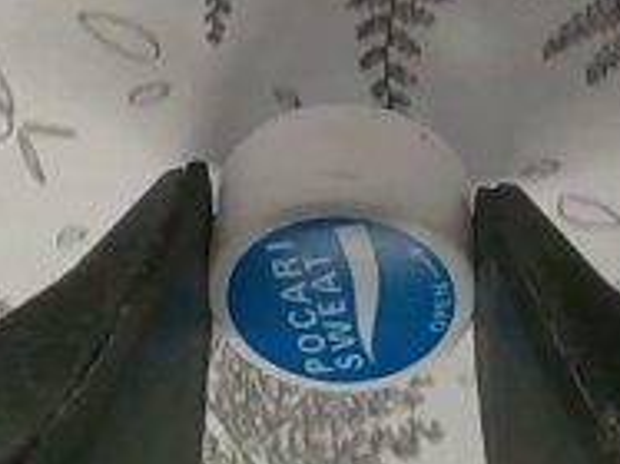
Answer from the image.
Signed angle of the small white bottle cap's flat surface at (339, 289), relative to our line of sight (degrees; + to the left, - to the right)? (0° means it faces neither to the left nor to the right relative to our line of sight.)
2
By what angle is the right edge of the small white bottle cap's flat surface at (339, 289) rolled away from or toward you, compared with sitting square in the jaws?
1 degree toward me.
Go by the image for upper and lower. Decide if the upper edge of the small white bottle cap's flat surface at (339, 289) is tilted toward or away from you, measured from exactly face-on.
Toward me.
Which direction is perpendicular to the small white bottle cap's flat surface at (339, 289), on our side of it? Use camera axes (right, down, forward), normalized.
[-0.05, 0.62, -0.79]
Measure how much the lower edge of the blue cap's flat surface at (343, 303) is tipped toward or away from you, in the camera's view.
42 degrees away from me.
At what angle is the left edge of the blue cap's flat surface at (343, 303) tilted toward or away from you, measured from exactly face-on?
2 degrees away from me.
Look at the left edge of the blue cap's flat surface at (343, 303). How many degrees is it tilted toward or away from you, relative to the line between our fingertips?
0 degrees.
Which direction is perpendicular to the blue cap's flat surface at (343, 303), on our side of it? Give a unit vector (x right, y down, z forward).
[-0.05, 0.62, -0.78]
